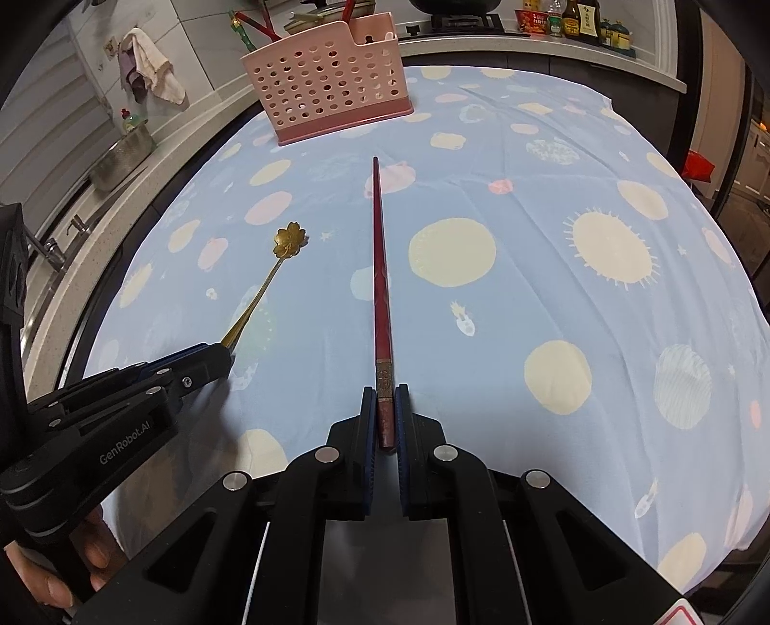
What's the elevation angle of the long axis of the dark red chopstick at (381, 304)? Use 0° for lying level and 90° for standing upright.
1°.
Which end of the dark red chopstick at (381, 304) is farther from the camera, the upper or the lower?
The upper end.
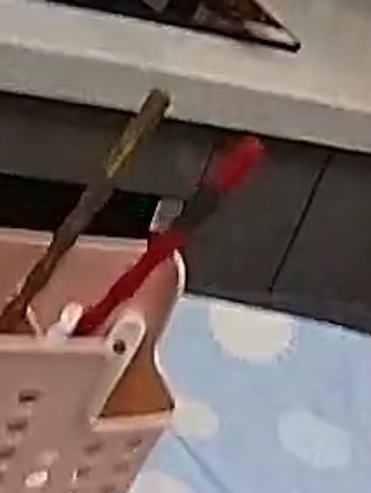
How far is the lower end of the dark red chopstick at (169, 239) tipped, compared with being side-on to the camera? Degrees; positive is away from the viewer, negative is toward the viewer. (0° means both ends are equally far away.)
6
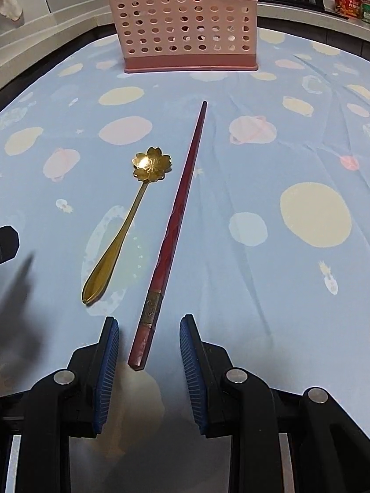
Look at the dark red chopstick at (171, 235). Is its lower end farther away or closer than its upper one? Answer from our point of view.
Closer.
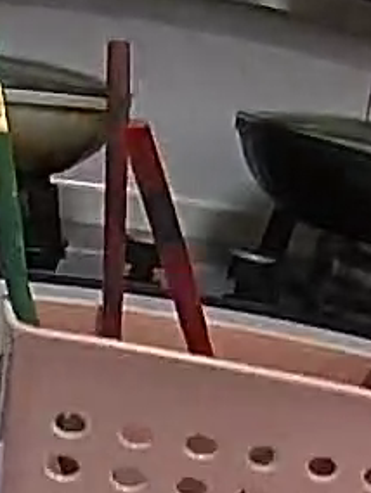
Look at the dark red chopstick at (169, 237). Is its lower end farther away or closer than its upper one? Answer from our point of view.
Farther away.
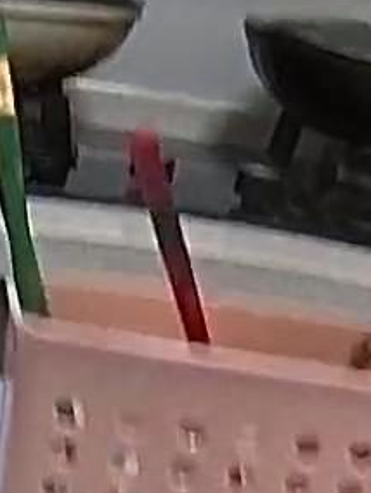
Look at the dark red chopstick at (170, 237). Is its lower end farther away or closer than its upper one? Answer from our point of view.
Farther away.
